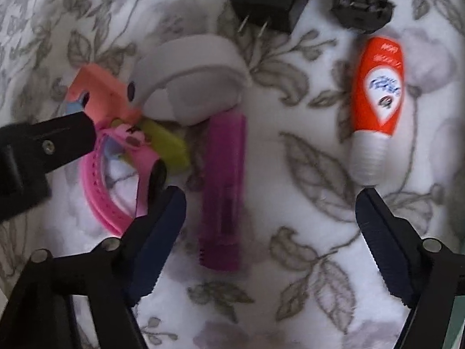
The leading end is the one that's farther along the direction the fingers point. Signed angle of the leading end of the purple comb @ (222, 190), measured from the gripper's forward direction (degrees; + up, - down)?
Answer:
57
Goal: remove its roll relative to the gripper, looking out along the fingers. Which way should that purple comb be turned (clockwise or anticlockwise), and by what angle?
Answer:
turn it 2° anticlockwise
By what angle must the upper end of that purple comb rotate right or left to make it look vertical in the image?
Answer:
turn it 3° left
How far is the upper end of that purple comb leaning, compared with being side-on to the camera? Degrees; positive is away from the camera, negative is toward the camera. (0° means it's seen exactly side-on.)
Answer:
2
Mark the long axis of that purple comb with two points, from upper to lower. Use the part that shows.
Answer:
(227, 108) and (219, 271)
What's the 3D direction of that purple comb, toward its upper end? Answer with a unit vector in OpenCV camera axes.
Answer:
[0.06, -0.99, 0.10]
